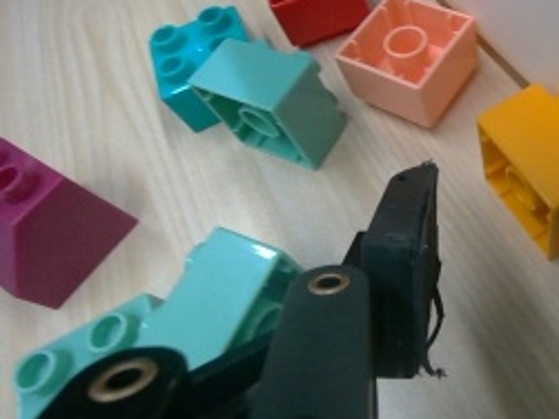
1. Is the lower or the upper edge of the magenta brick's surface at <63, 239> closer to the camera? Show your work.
Normal (right, down, forward): [0.68, 0.40, -0.61]
Result: Upper.
